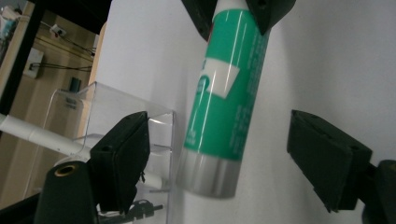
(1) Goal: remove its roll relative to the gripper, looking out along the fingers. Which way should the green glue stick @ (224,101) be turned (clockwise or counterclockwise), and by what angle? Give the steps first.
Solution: Ends: upper (244,0); lower (205,196)
Axis, lower to upper (right, down, forward): [0.21, -0.97, 0.09]
Fingers: [0.00, -0.30, 0.95]
Result: turn it CCW by 13 degrees
